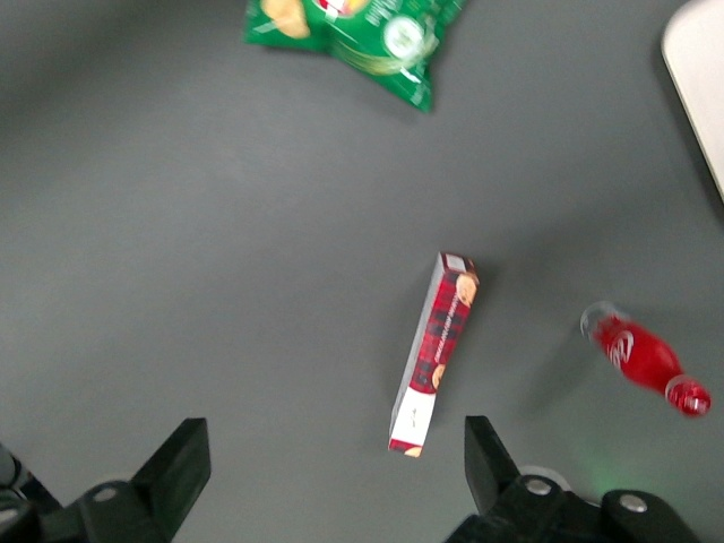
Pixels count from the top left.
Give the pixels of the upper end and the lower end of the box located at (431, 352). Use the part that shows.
(463, 256) and (397, 452)
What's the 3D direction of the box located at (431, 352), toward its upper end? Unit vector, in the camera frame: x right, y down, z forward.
x=0.25, y=-0.93, z=-0.25
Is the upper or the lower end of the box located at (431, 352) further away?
Lower.
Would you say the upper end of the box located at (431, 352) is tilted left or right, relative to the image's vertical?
Right.
